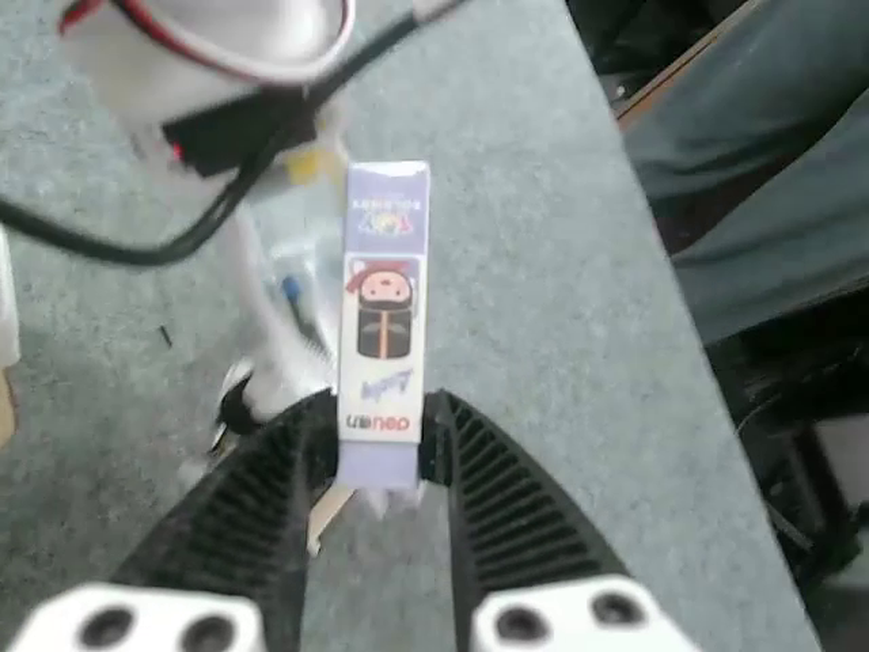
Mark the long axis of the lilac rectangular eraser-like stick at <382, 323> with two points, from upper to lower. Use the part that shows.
<388, 160> and <377, 488>
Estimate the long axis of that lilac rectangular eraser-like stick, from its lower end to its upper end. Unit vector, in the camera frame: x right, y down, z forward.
[0.04, -1.00, -0.04]
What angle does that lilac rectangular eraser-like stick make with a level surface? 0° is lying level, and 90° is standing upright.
21 degrees
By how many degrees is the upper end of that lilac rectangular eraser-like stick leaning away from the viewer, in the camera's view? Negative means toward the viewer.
-2
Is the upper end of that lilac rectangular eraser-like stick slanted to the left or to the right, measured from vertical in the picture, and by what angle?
2 degrees to the right
